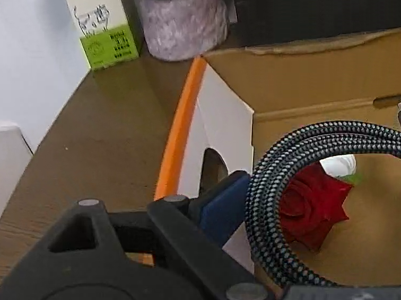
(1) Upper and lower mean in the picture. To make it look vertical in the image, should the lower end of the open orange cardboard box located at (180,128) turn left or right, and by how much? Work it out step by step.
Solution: Ends: lower (164,201); upper (200,56)
Result: turn it 14 degrees right
